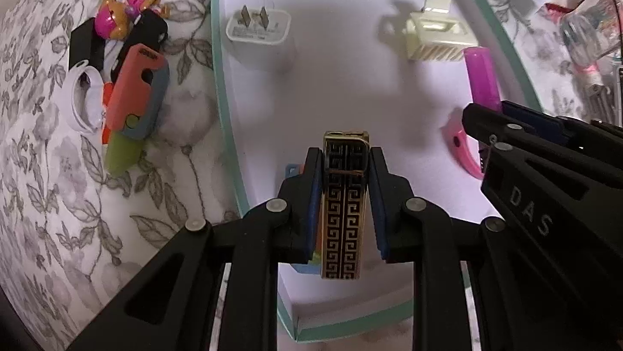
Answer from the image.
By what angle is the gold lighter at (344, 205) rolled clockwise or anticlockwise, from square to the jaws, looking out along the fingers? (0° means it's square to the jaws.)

2° clockwise.

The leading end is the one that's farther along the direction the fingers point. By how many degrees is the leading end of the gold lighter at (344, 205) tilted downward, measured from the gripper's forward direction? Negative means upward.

-66

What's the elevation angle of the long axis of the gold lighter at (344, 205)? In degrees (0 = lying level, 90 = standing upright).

13°.

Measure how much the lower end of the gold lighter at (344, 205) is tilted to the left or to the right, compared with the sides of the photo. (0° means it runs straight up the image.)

3° to the left.

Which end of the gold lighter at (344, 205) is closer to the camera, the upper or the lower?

The upper end.

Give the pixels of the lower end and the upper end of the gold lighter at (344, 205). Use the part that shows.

(340, 279) and (347, 130)

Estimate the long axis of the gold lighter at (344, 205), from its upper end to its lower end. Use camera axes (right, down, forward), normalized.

x=-0.04, y=0.98, z=0.19

